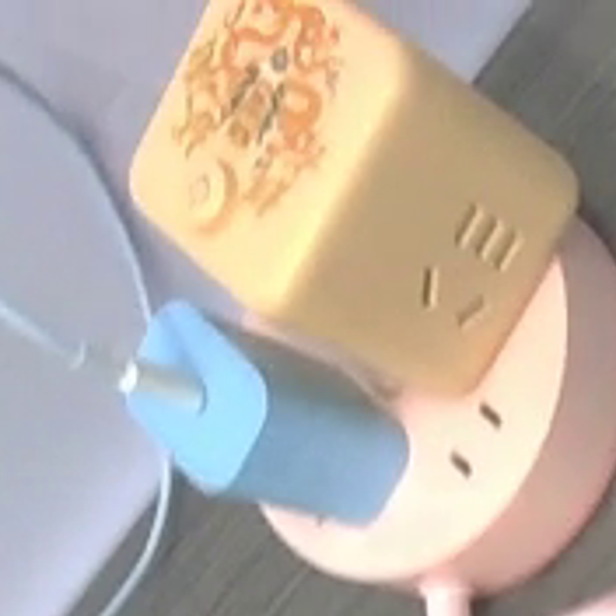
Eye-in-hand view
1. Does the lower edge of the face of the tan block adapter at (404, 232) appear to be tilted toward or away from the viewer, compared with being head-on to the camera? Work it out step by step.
Normal (right, down, forward): x=0.44, y=0.42, z=-0.79
Result: away
